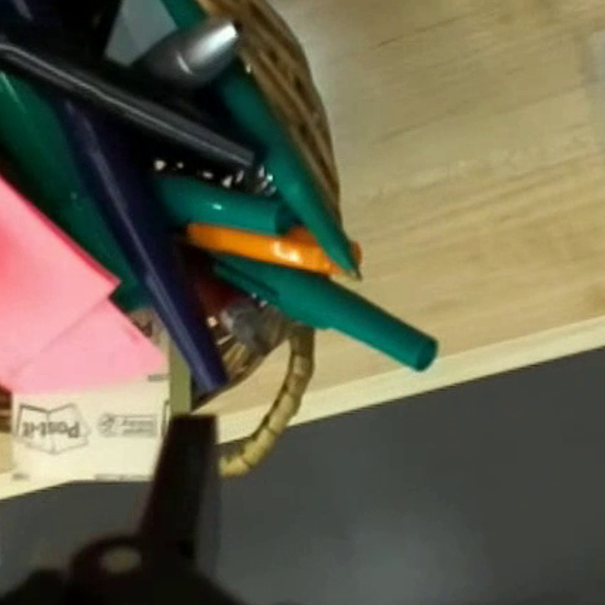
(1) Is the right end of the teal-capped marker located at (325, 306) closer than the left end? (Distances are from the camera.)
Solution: yes
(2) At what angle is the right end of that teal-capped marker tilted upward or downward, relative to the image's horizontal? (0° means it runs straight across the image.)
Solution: 23 degrees down
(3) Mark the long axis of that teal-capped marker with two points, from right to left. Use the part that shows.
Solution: (436, 354) and (214, 258)
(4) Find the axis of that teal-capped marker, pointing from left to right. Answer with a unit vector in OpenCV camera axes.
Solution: x=0.75, y=0.33, z=-0.57
